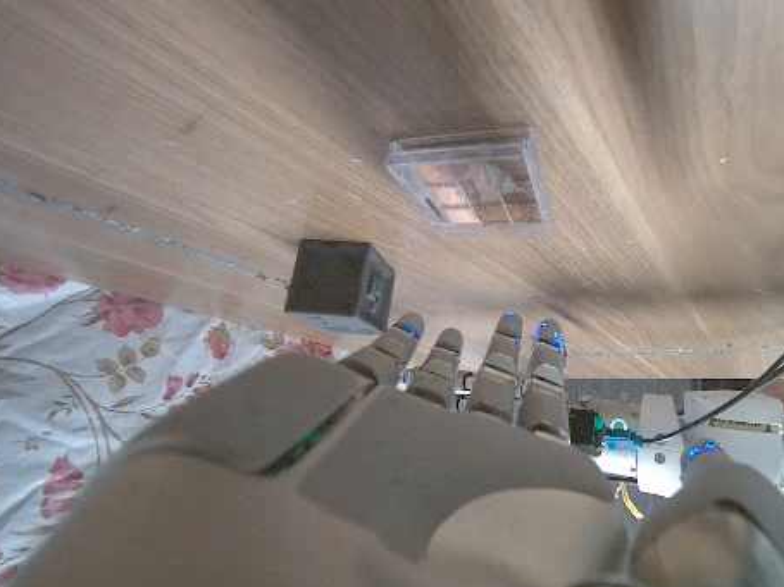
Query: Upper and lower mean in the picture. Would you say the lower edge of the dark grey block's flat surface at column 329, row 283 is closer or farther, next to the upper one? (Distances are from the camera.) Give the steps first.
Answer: Normal (right, down, forward): (-0.31, -0.38, -0.87)
Result: Closer.
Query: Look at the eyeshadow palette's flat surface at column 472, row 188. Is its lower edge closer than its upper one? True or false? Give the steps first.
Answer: Normal (right, down, forward): (-0.14, 0.93, -0.33)
Result: False.
